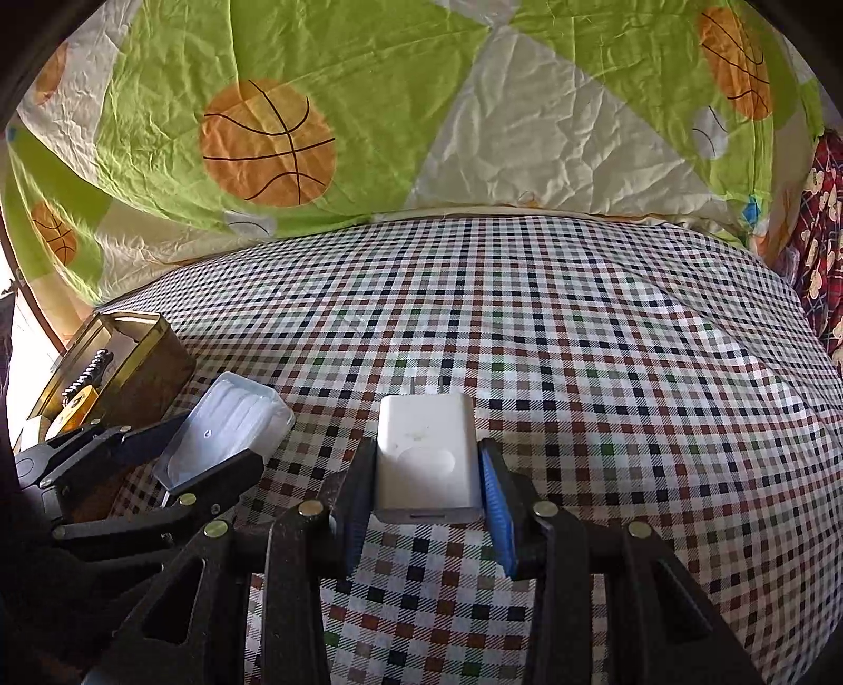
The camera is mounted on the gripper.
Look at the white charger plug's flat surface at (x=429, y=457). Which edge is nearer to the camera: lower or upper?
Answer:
Lower.
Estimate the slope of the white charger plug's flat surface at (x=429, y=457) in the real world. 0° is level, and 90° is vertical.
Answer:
3 deg.
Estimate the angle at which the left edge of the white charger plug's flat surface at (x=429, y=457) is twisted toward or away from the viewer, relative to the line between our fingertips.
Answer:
Away by 6 deg.
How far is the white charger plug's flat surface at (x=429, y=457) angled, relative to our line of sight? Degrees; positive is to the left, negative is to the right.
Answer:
5
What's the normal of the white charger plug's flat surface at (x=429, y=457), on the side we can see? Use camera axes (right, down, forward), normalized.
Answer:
[-0.10, -0.69, -0.72]
